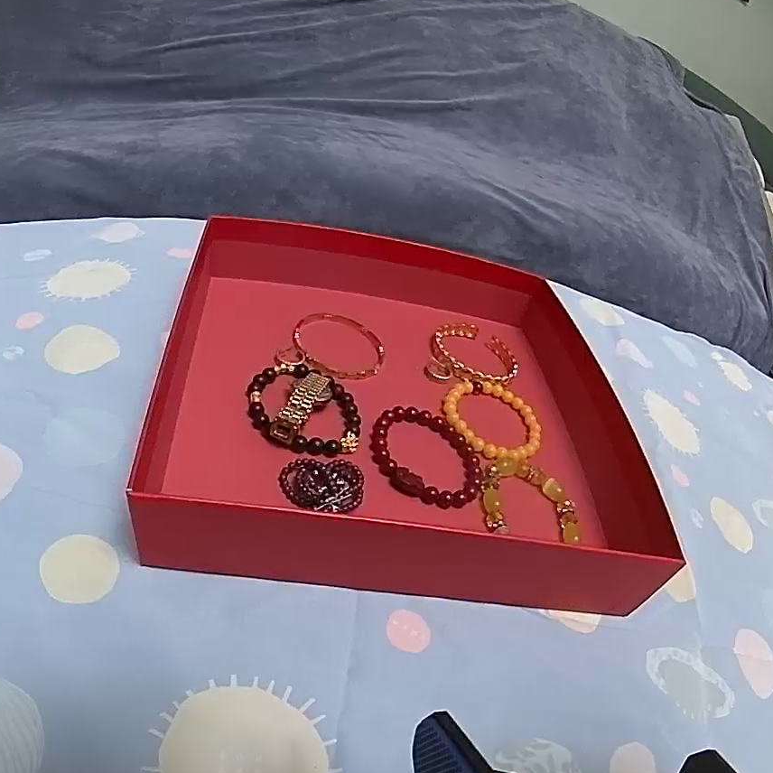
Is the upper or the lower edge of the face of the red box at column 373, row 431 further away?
Upper.
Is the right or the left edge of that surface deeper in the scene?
Right.
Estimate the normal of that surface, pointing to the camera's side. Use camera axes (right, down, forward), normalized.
x=0.24, y=-0.76, z=-0.61
